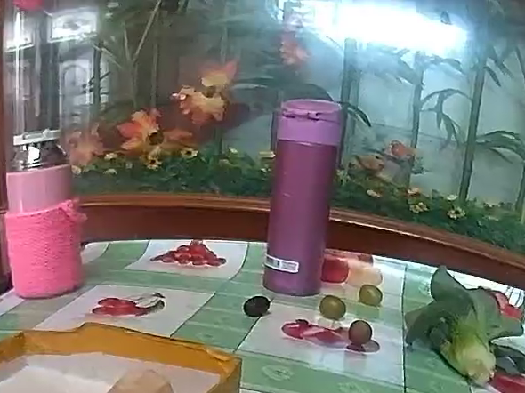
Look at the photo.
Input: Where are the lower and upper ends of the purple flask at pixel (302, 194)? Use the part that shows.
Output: (291, 296) and (312, 95)
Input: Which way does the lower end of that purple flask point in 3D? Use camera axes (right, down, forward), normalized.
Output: (-0.08, 0.99, 0.13)
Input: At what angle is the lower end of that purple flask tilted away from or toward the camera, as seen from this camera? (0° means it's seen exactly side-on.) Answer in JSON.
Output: {"direction": "away", "degrees": 7}
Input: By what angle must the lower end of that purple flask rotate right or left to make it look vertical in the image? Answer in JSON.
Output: {"turn": "right", "degrees": 6}
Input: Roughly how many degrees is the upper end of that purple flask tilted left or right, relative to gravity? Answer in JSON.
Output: {"direction": "none", "degrees": 0}
